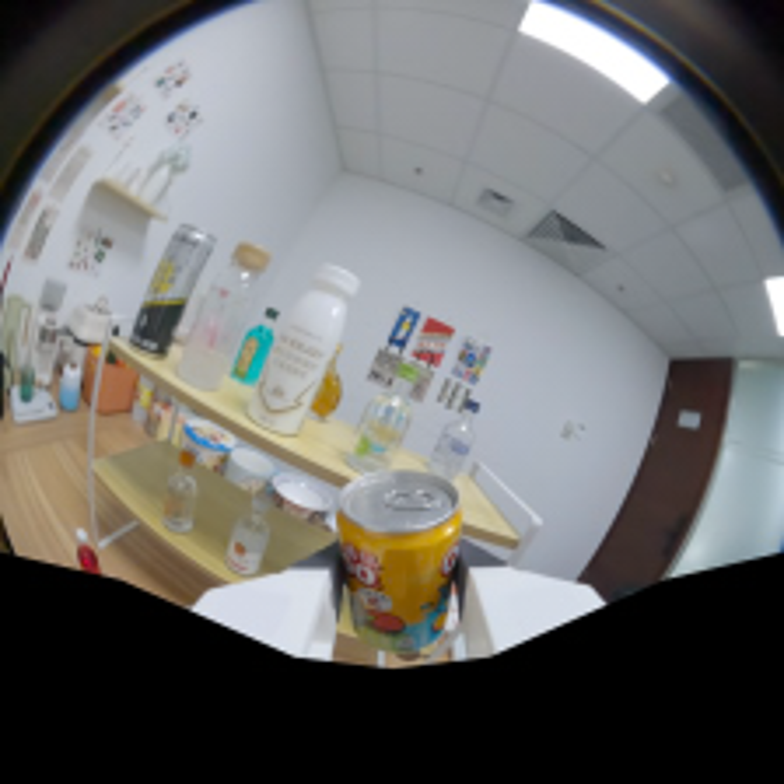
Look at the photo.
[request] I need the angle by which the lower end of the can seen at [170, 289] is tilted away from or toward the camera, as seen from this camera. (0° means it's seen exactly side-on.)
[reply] Away from the camera by 1°.
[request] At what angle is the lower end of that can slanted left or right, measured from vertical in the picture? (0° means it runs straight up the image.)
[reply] Left by 23°.
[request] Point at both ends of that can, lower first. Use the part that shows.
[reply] [147, 350] and [199, 230]
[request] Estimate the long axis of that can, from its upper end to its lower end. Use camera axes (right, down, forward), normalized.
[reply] [-0.41, 0.91, 0.04]
